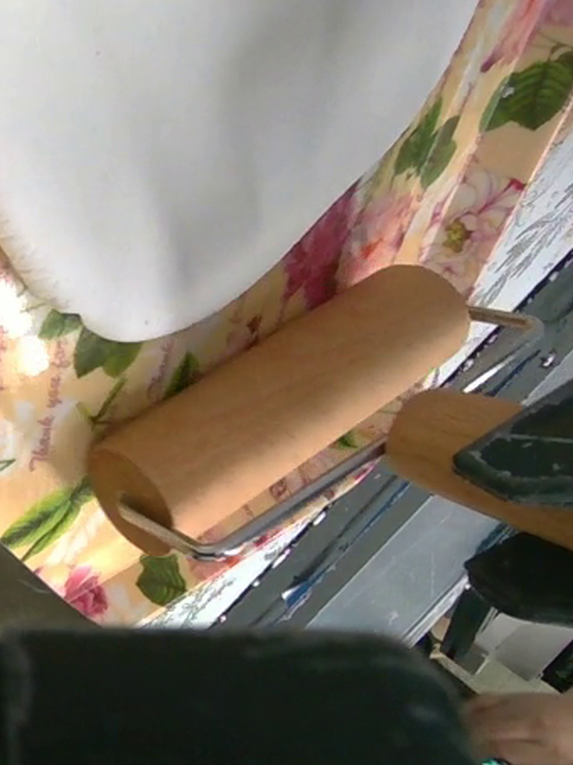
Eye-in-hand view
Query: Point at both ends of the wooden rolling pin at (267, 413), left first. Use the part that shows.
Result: (110, 518) and (453, 288)
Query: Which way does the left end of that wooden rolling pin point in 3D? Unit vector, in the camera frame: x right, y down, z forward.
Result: [-0.63, 0.46, -0.63]
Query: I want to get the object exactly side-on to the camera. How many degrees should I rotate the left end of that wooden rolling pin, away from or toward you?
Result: turn it away from me by 39°
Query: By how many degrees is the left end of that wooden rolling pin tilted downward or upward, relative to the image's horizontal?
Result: downward by 34°
